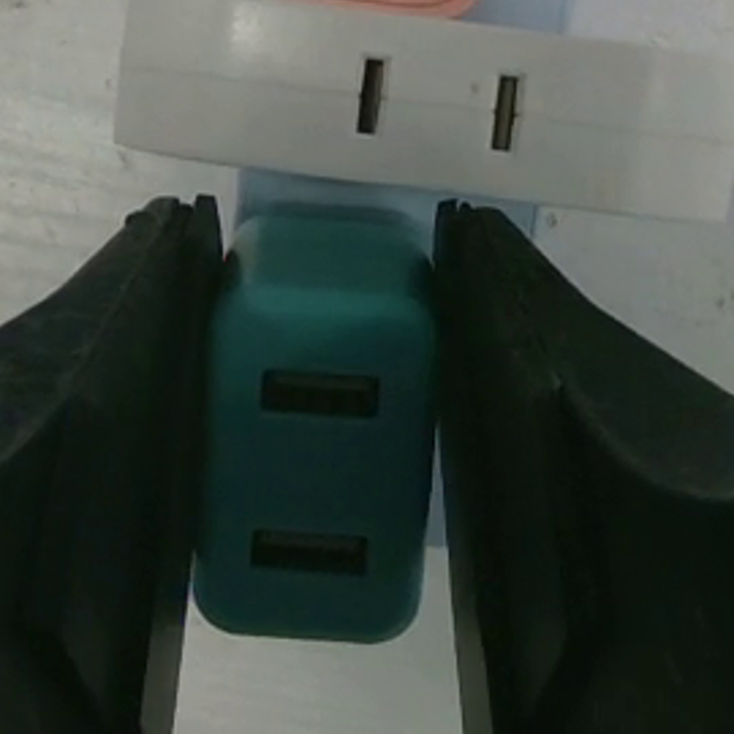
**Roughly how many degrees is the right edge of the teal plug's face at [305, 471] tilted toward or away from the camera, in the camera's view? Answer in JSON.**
{"direction": "toward", "degrees": 3}

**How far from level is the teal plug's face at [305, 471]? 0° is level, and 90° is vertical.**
2 deg

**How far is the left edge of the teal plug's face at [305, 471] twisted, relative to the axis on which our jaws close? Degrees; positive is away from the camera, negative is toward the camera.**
1

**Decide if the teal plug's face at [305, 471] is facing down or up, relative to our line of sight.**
down

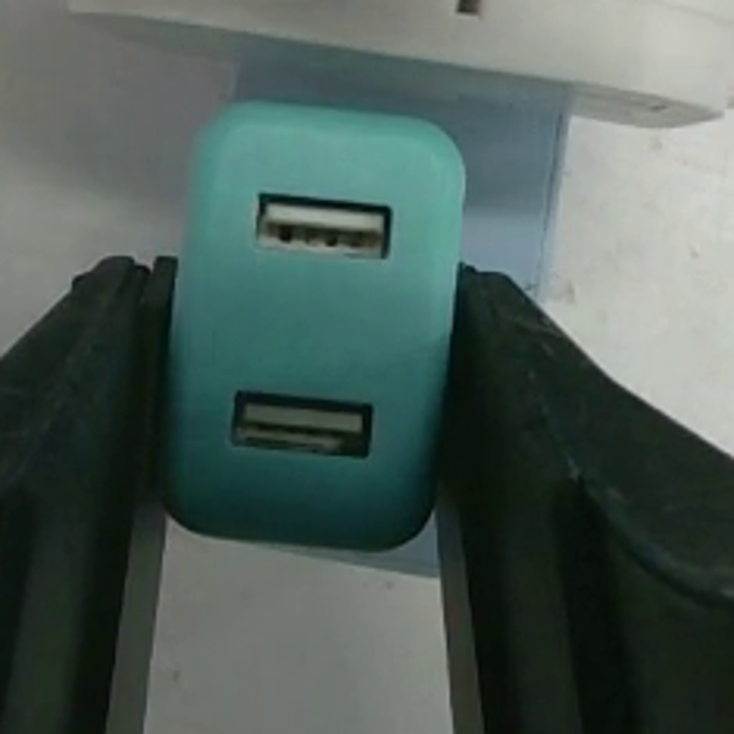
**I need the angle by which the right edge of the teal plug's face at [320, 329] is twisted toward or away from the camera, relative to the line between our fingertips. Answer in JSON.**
{"direction": "toward", "degrees": 1}

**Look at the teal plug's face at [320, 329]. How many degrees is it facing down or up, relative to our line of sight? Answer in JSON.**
{"direction": "down", "degrees": 8}

